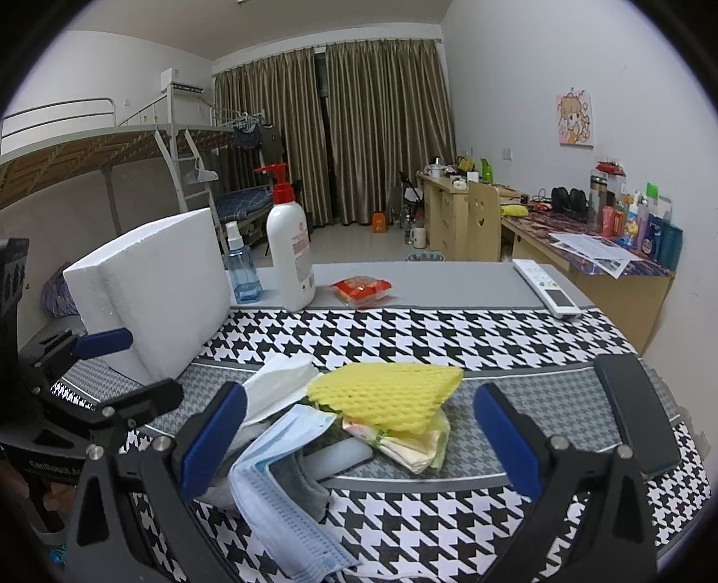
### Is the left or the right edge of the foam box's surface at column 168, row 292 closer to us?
left

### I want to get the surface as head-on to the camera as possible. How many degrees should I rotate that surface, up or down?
turn it 2 deg up

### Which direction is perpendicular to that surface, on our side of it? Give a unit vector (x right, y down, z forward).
x=0.98, y=0.04, z=-0.21

